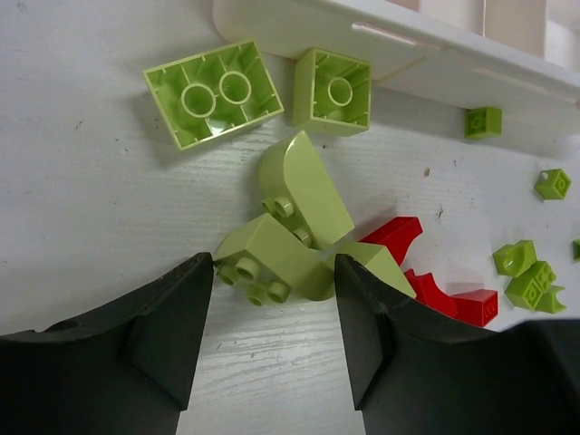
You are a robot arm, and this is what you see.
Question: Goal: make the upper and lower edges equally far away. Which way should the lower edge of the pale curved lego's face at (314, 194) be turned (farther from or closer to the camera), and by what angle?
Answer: turn it farther from the camera by 5 degrees

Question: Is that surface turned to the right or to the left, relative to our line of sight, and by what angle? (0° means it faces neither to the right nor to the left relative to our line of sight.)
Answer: to the right by 28 degrees

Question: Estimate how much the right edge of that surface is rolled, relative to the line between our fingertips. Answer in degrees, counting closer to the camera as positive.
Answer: -25

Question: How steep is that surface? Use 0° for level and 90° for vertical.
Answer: 2 degrees

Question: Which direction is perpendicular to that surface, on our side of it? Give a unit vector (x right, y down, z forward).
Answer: x=0.41, y=-0.02, z=-0.91

